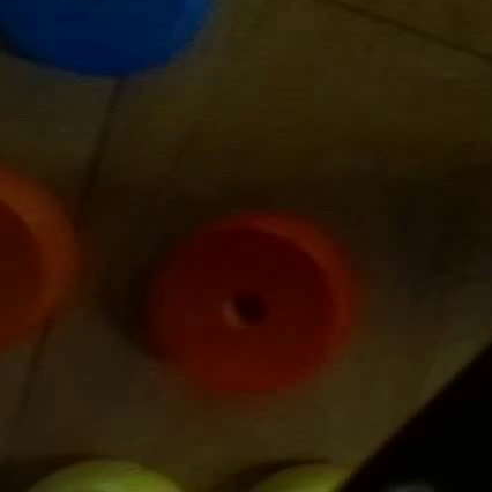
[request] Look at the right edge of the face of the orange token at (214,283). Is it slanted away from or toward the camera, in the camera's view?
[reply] toward the camera
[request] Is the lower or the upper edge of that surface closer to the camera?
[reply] the upper edge
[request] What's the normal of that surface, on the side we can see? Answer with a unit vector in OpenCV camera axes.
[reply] x=-0.38, y=0.34, z=-0.86
